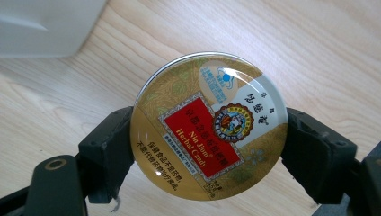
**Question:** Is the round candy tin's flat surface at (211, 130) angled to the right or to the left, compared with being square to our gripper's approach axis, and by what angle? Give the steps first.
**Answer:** Normal (right, down, forward): (0.06, 0.32, -0.95)
Fingers: (-0.01, -0.31, 0.95)
Result: 3° to the right

